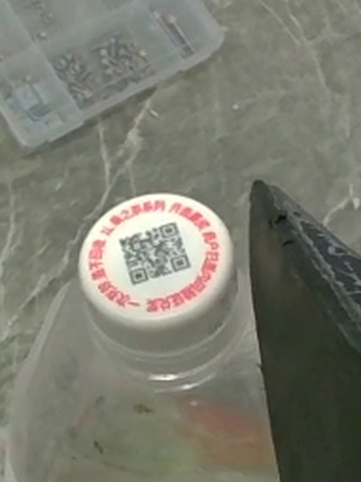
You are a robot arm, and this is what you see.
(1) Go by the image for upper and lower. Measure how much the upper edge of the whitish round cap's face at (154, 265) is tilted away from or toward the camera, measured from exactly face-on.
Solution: Away from the camera by 21°
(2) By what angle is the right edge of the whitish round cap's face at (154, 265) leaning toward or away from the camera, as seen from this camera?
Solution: Toward the camera by 7°
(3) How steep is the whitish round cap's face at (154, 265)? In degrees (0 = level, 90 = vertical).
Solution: 26°
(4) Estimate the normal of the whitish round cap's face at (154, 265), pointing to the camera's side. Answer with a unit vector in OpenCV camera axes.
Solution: x=-0.08, y=-0.39, z=-0.92
